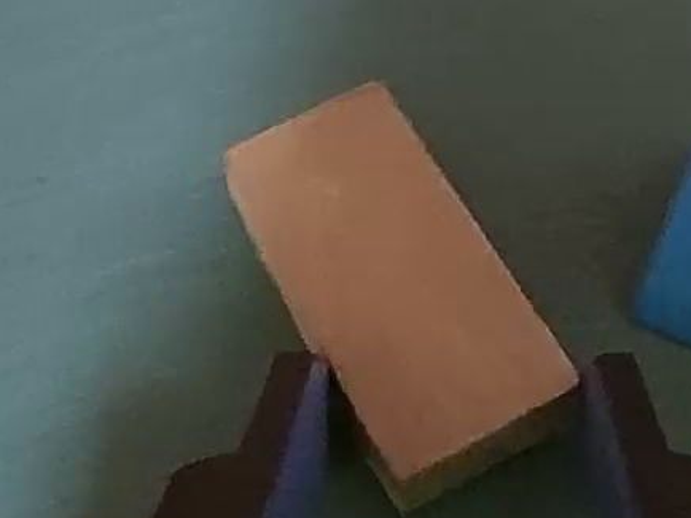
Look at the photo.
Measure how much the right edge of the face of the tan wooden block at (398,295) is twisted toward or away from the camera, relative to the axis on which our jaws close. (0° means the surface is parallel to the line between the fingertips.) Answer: 6° toward the camera.
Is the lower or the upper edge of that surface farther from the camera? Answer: The upper edge.
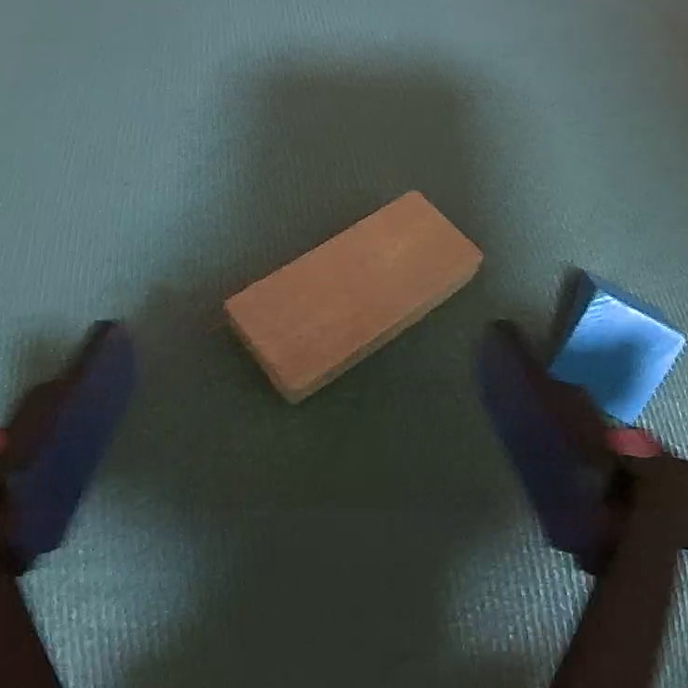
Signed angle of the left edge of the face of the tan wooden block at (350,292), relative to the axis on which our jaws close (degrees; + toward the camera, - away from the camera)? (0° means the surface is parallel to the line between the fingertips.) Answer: 2
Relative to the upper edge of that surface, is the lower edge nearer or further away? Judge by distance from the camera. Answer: Nearer.
